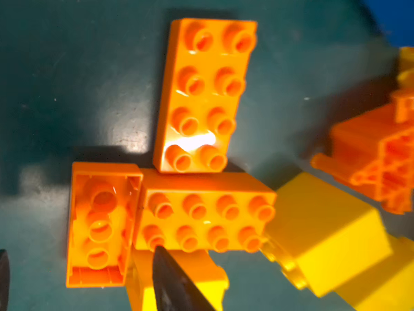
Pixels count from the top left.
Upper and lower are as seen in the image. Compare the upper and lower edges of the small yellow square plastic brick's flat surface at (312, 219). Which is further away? The upper edge
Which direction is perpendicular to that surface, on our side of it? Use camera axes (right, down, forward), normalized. x=-0.29, y=-0.59, z=-0.75
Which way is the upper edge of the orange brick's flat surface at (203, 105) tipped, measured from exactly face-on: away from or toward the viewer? Toward the viewer
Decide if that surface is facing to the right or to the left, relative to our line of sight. To the right
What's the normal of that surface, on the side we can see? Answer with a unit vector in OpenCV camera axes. x=0.51, y=0.41, z=-0.76
